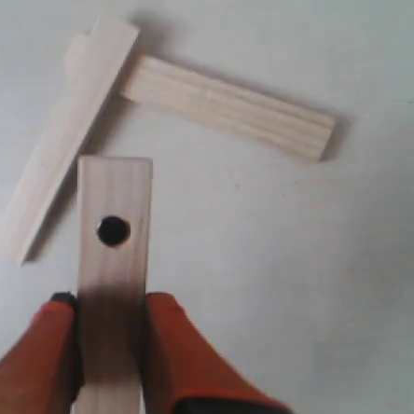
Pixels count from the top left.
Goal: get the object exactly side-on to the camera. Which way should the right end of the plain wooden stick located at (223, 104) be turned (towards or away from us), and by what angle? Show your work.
Ends: right (329, 138); left (124, 72)
Axis, left to right (right, down, forward): (0.93, 0.36, -0.01)
Result: turn it 4° away from us

